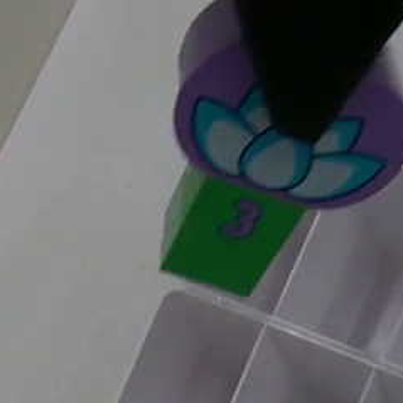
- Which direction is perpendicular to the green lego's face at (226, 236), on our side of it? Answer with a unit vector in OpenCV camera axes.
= [-0.01, 0.62, -0.78]
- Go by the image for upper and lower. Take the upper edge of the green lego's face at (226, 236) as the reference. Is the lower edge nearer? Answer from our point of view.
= Nope
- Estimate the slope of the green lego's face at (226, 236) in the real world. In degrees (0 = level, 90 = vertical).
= 73 degrees
